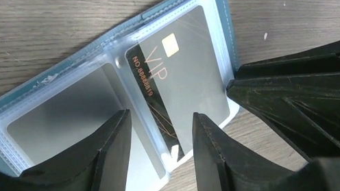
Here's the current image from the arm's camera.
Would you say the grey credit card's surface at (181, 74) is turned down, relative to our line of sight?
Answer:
Yep
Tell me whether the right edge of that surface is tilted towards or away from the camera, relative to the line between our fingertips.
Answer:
Away
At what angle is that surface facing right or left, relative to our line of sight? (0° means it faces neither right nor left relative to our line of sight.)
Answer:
Right by 40°
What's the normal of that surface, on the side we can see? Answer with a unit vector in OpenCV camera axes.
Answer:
x=0.59, y=0.28, z=-0.76
